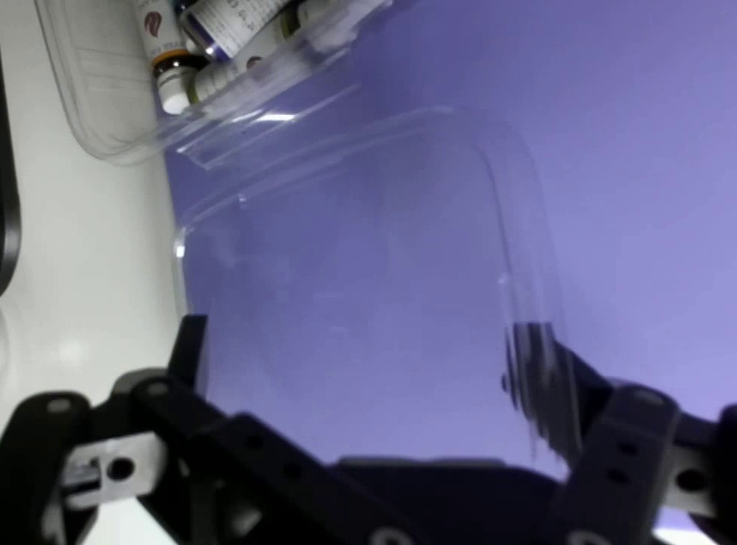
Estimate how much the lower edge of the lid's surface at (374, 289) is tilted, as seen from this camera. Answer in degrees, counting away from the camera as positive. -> 8
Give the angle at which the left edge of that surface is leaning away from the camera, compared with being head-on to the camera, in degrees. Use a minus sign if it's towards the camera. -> 26
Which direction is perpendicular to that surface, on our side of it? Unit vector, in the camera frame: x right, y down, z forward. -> (-0.44, 0.10, -0.89)
